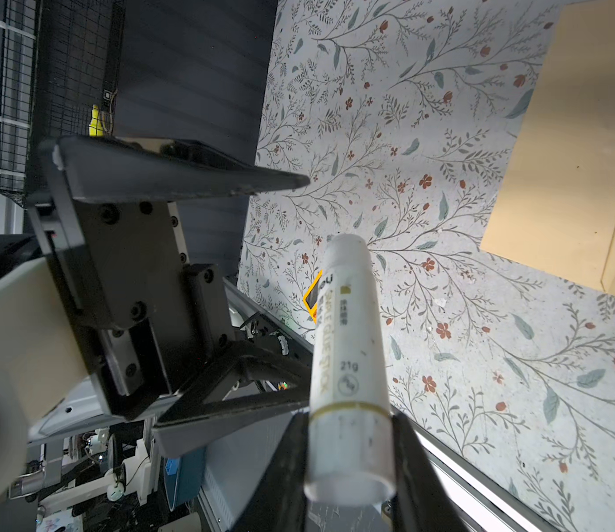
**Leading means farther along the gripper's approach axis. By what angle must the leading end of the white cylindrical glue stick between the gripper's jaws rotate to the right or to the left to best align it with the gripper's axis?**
turn it 2° right

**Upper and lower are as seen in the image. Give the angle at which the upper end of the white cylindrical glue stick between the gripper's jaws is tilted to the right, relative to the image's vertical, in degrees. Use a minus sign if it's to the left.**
-2

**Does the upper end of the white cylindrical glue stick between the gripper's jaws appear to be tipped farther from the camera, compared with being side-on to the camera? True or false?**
true

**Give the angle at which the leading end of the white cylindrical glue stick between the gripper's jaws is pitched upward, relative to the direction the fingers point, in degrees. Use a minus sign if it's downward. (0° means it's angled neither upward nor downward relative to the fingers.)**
12

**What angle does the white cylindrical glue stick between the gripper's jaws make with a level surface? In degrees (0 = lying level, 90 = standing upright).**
30°

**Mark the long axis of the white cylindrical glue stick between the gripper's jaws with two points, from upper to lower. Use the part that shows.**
column 344, row 234 and column 352, row 505

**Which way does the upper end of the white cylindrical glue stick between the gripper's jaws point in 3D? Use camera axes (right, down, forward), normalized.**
(0.08, -0.64, 0.77)

